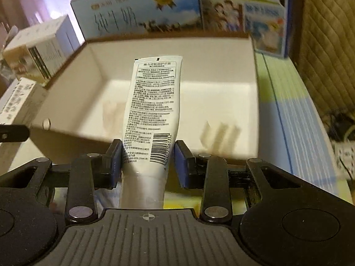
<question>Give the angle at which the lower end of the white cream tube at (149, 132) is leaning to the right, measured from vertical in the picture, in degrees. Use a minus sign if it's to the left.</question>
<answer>-7</answer>
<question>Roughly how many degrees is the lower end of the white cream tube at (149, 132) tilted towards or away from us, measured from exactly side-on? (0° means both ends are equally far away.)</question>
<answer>Towards by 27 deg.</answer>
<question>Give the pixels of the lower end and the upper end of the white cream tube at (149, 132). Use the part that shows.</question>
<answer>(139, 210) and (159, 53)</answer>
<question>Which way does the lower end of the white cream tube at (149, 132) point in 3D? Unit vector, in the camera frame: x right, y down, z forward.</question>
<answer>x=-0.06, y=0.91, z=-0.42</answer>
